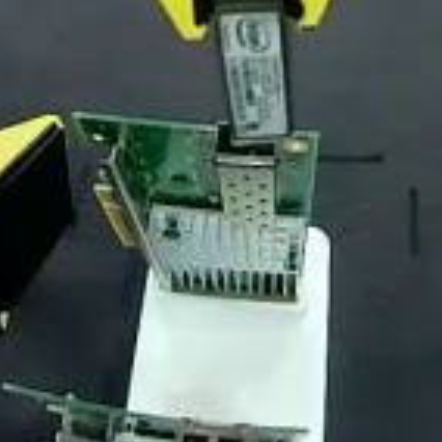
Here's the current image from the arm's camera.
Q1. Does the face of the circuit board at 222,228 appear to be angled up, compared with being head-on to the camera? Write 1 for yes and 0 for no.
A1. 0

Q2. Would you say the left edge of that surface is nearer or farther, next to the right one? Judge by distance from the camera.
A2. farther

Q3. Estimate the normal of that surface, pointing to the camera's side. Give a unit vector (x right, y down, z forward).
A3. (-0.12, 0.90, -0.41)

